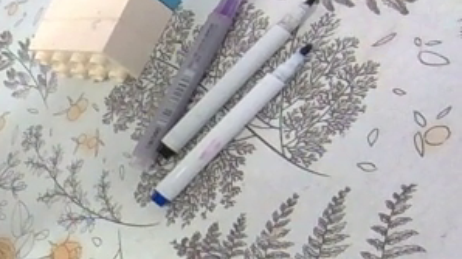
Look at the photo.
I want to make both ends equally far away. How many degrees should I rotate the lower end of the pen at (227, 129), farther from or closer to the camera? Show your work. Ends: lower (154, 202); upper (311, 45)
Axis, upper to lower (right, down, forward): [-0.65, 0.76, -0.02]
Result: turn it farther from the camera by 1 deg
